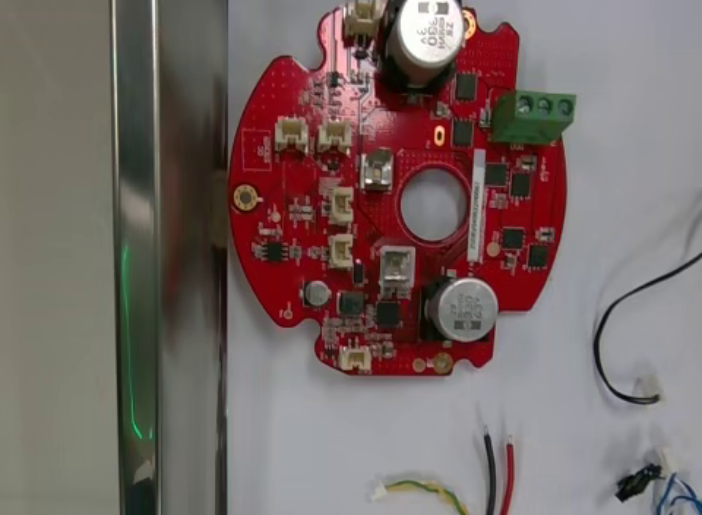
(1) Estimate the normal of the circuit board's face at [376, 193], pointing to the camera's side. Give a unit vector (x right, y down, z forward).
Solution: x=0.15, y=-0.07, z=-0.99
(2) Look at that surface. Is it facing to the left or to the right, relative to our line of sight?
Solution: To the right
